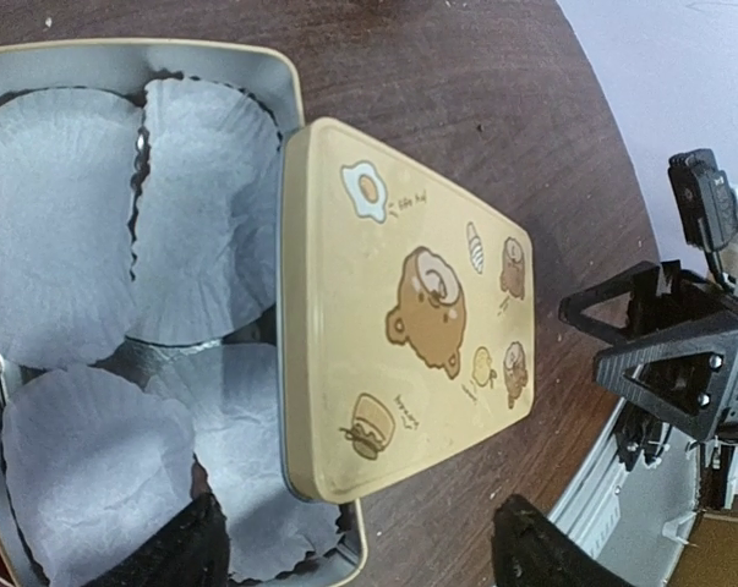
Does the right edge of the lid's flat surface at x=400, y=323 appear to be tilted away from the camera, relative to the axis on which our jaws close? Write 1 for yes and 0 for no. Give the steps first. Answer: Normal (right, down, forward): x=0.77, y=-0.10, z=-0.63
Line between the fingertips: x=1.00, y=0.00, z=0.02
Result: 1
